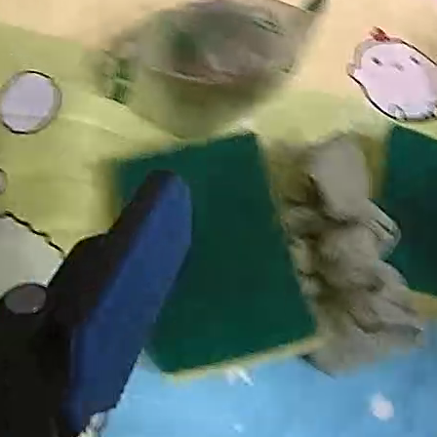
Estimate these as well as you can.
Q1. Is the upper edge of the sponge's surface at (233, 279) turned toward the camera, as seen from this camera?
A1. no

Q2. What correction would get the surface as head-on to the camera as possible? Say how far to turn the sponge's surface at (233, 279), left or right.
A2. turn it 5° right

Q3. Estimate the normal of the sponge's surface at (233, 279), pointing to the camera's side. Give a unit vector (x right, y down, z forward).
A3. x=-0.11, y=-0.30, z=-0.95

